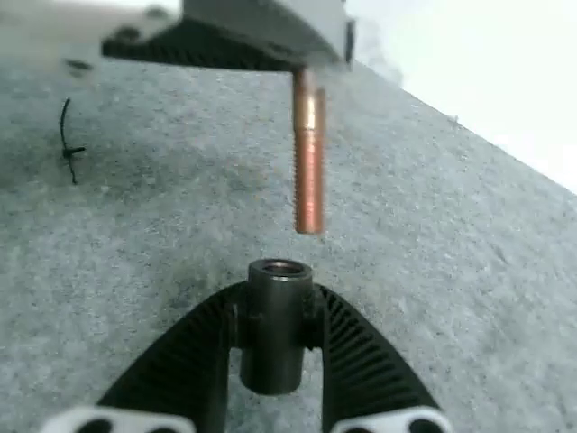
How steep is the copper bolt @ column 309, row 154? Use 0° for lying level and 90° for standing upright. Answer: 38°
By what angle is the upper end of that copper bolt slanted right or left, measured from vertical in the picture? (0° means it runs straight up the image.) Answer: 0°
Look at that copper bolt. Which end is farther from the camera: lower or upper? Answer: The upper end
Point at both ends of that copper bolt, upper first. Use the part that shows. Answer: column 308, row 69 and column 309, row 233
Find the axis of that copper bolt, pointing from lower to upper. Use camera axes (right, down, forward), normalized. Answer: x=0.00, y=-0.99, z=0.12
